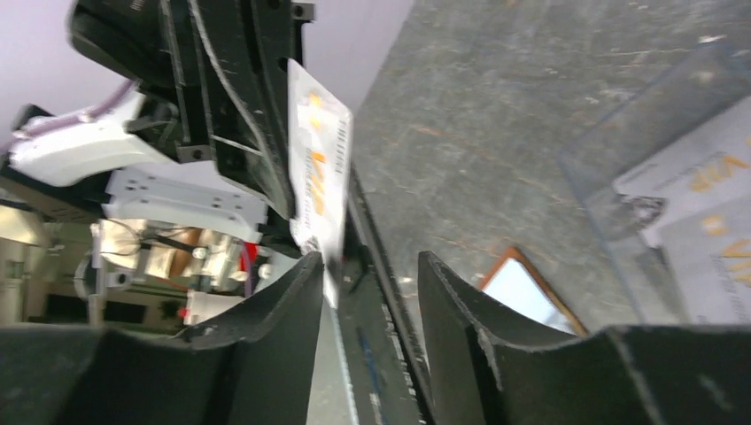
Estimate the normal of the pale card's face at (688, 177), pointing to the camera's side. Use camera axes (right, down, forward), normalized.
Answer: x=-0.85, y=-0.26, z=-0.45
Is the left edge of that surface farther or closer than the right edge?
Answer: Farther.
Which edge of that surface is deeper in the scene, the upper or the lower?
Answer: The upper edge.
